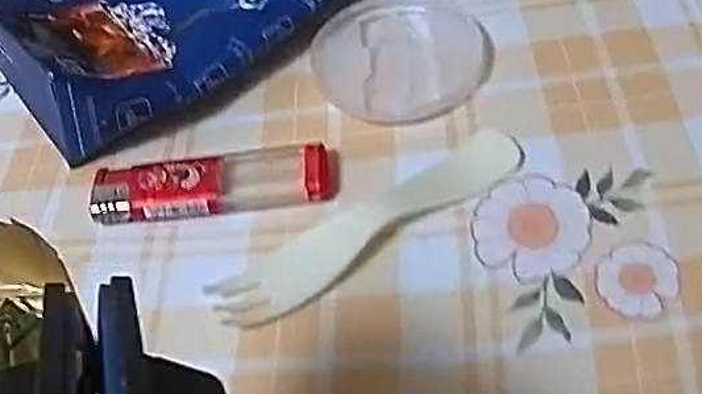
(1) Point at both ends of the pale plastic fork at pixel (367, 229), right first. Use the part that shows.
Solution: (512, 134) and (217, 318)
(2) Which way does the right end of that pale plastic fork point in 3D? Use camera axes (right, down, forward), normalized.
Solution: [0.83, -0.50, 0.24]
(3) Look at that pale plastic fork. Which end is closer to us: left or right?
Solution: left
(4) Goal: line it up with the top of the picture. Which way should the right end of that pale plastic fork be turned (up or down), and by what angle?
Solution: turn it down by 32 deg
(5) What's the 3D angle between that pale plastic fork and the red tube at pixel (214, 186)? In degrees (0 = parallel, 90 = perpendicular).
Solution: 27 deg
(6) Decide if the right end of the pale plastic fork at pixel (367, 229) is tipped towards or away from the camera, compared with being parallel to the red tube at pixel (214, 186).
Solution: away
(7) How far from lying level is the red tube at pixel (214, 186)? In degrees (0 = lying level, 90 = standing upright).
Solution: 3 deg
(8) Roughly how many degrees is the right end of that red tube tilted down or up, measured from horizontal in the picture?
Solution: up by 8 deg
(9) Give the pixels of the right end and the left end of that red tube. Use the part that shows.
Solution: (340, 169) and (87, 202)
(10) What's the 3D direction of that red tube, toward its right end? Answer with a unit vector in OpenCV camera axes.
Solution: [0.99, -0.13, 0.00]
